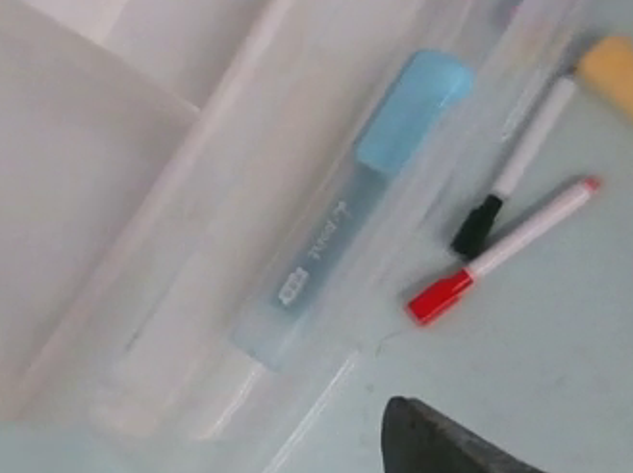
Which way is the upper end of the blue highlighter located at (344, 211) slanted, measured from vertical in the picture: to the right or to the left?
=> Right
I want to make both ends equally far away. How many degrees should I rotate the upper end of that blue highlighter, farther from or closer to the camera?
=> Turn it closer to the camera by 6°
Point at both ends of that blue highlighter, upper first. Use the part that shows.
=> (445, 53) and (250, 357)
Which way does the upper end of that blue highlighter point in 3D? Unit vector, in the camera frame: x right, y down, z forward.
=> (0.53, -0.84, 0.06)
